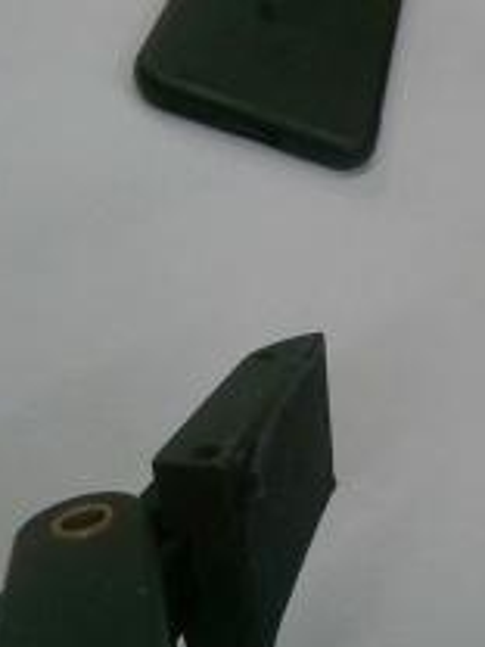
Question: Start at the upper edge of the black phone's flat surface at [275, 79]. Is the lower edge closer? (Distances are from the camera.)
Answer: yes

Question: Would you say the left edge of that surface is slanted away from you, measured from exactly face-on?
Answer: no

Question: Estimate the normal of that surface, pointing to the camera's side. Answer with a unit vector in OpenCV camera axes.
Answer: [0.12, -0.53, -0.84]

